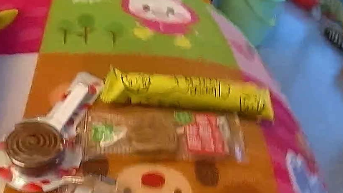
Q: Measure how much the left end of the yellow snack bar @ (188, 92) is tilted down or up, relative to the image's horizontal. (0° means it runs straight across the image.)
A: 6 deg up
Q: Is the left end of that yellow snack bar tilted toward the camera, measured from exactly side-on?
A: yes
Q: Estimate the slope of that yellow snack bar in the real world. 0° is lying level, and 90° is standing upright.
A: 3 deg
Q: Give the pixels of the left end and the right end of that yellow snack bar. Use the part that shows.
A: (100, 85) and (274, 105)
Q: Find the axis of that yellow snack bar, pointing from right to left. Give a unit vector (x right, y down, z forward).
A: [-0.99, -0.06, -0.15]
